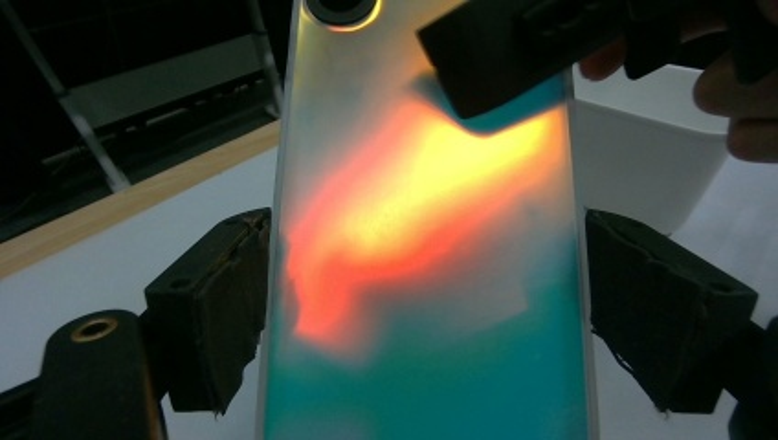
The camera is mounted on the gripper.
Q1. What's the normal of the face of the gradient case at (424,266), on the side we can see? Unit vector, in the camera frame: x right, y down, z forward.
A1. [0.00, -0.17, -0.99]

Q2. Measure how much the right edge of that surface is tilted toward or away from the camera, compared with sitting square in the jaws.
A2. 0 degrees.

